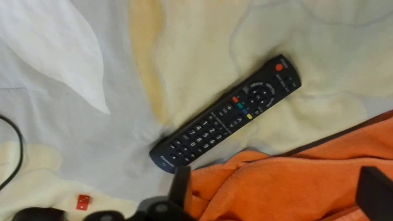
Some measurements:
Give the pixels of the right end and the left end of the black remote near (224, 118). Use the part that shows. (294, 68) and (156, 165)
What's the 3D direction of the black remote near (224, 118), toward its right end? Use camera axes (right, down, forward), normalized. (0.78, -0.58, -0.24)
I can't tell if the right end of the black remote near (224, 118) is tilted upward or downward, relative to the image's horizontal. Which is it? Up.
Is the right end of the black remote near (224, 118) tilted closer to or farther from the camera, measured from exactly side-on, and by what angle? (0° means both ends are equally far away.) 12 degrees closer.
